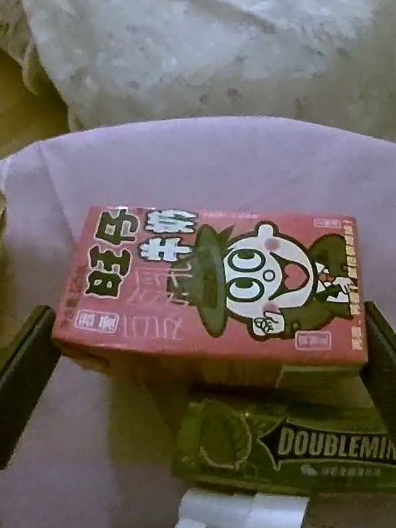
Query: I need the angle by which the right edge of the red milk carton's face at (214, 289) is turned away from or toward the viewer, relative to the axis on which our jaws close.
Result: Toward the viewer by 5 degrees.
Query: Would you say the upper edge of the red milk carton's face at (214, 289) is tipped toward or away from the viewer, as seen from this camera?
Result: Away from the viewer.
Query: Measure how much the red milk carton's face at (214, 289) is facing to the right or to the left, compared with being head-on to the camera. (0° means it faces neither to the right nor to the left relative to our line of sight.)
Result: To the left by 3 degrees.
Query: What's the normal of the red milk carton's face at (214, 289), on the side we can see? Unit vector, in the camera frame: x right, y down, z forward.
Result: x=-0.08, y=-0.49, z=-0.87
